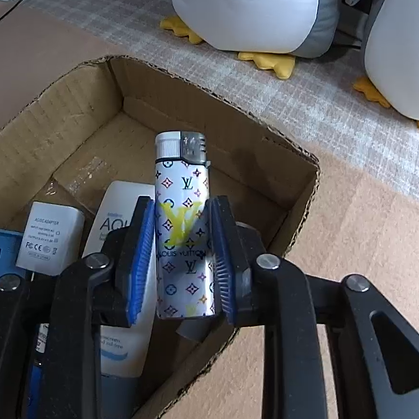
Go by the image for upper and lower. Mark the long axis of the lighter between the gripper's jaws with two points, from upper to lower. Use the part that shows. (179,130) and (188,318)
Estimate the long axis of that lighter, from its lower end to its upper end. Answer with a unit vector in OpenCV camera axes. x=-0.07, y=-0.99, z=0.13
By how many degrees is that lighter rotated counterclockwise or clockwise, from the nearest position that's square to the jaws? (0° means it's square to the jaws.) 3 degrees counterclockwise
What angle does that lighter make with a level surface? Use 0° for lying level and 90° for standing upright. 14 degrees
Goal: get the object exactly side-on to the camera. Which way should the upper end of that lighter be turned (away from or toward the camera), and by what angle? turn it 5 degrees toward the camera
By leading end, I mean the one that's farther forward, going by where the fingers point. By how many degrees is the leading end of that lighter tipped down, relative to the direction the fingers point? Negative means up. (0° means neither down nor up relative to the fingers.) -52
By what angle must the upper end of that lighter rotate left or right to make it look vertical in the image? turn it 3 degrees right
